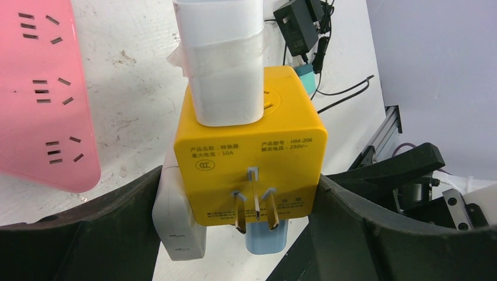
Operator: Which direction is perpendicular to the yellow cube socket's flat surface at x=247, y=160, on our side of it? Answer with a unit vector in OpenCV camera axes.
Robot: [0.10, 0.59, -0.80]
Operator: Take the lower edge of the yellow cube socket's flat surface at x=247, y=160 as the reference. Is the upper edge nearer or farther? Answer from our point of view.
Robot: Nearer.
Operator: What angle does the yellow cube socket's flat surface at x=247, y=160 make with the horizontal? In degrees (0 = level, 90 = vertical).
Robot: 48 deg.
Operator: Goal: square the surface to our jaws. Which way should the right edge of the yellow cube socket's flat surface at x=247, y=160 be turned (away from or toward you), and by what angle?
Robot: Turn it 6 deg toward me.
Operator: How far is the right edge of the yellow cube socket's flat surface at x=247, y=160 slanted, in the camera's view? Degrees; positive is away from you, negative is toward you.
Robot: 7
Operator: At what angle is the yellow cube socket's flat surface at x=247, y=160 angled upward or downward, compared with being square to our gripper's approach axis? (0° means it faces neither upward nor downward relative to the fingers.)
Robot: 13 deg upward.
